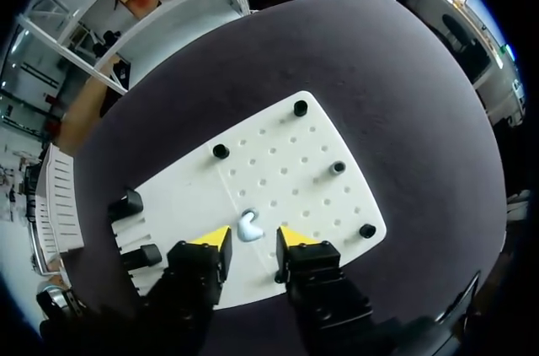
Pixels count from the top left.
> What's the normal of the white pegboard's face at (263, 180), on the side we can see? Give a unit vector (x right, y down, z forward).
[-0.12, -0.11, -0.99]
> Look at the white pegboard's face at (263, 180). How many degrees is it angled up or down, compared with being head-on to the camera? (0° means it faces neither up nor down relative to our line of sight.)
up by 5 degrees
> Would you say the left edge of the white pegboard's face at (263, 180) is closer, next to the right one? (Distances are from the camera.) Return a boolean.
false
